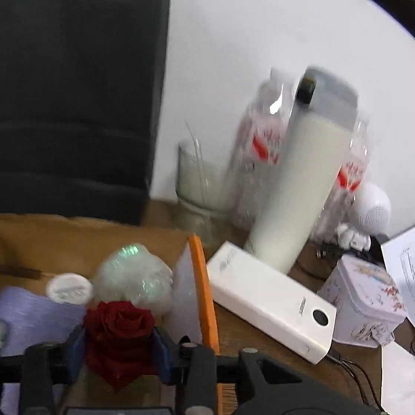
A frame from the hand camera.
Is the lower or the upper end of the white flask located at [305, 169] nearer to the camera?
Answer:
upper
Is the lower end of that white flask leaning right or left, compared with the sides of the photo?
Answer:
left
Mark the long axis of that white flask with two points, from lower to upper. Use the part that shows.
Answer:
[270, 266] and [325, 70]
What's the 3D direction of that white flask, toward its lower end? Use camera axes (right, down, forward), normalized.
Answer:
x=-0.17, y=0.86, z=0.48
